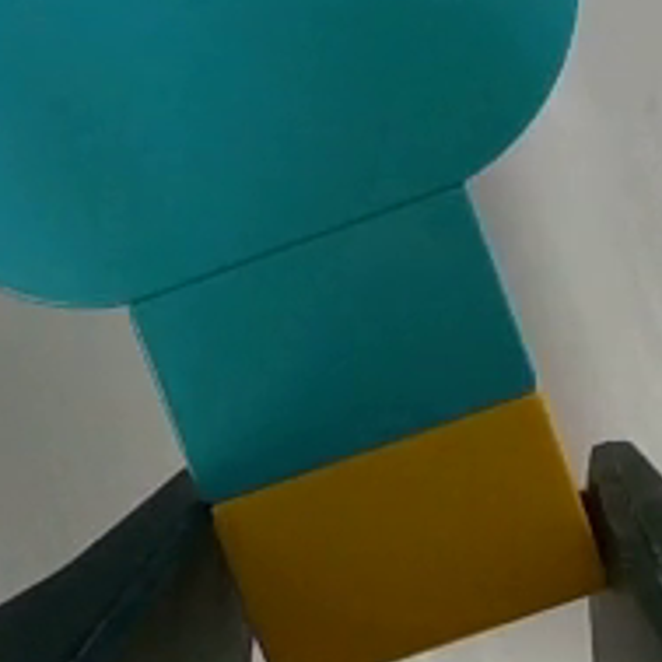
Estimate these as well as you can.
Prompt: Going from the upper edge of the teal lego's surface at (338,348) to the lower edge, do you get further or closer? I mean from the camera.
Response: further

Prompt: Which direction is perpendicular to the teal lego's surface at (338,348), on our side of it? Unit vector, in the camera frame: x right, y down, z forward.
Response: x=-0.06, y=0.23, z=-0.97

